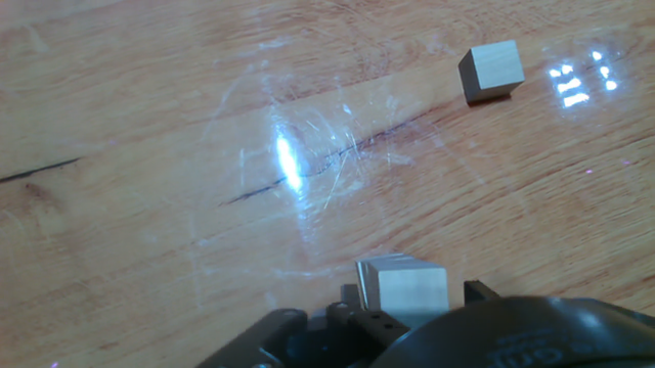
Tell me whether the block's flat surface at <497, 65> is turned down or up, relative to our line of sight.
Up
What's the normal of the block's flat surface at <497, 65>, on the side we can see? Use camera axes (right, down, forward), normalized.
x=0.00, y=-0.09, z=-1.00
